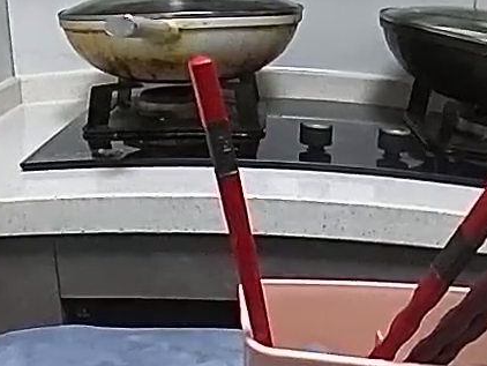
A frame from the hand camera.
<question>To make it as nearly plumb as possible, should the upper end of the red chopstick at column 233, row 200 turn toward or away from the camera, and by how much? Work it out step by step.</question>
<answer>Ends: upper column 198, row 55; lower column 264, row 346
Axis, lower to upper (right, down, forward): x=-0.18, y=-0.89, z=-0.41
Up: x=0.01, y=-0.95, z=-0.30
Result: turn it 7° away from the camera</answer>
